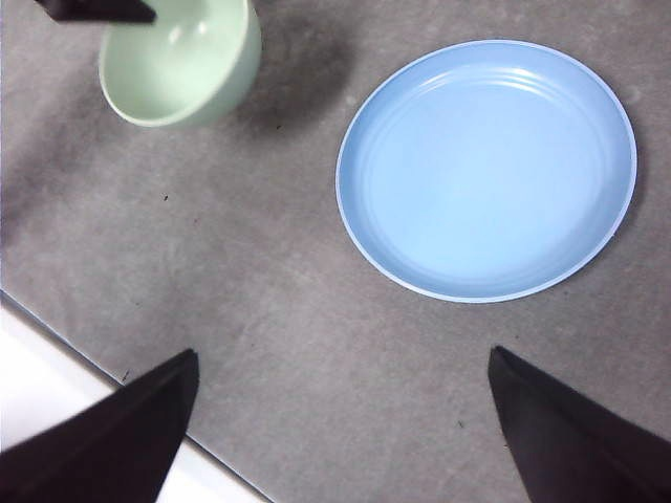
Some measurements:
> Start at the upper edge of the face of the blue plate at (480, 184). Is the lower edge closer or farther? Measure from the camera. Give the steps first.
Normal (right, down, forward): [-0.31, -0.31, -0.90]
Result: closer
